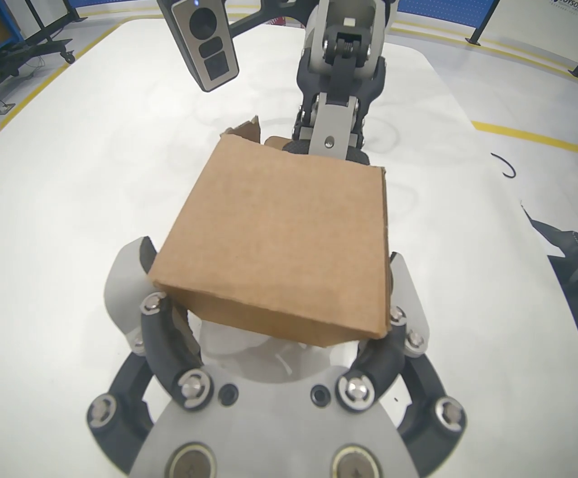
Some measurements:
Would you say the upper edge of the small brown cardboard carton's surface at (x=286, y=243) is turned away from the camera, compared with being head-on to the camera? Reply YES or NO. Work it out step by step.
Normal (right, down, forward): (0.09, -0.51, -0.85)
Result: YES
